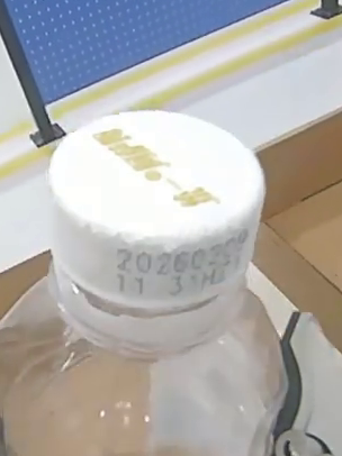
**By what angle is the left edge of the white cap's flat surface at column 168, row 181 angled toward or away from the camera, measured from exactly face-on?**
Toward the camera by 5 degrees.

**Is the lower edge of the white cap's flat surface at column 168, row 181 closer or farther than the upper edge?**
Closer.

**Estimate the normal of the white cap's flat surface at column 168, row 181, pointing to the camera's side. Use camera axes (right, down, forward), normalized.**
(0.06, -0.73, -0.69)

